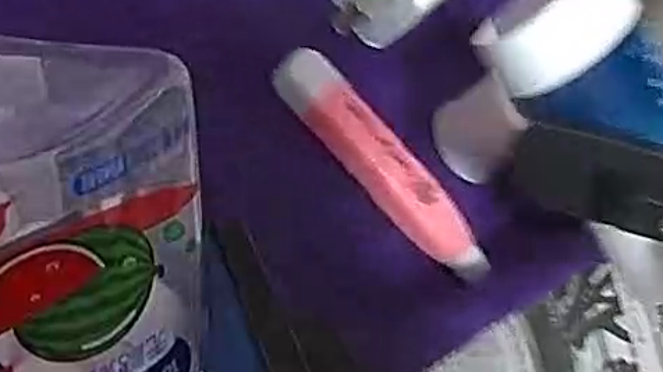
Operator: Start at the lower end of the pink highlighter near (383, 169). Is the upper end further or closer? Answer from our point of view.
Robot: Closer.
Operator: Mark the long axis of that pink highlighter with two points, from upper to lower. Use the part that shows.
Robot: (285, 60) and (479, 279)
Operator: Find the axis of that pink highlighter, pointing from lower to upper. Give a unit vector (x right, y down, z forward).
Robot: (-0.67, -0.73, -0.17)
